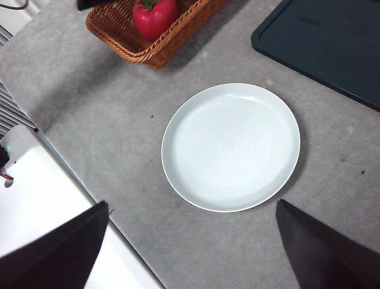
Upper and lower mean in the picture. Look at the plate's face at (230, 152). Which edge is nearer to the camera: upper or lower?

The lower edge.

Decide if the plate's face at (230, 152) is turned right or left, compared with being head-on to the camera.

Left.

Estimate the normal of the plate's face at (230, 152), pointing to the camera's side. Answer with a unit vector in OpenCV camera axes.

x=-0.33, y=-0.38, z=-0.87

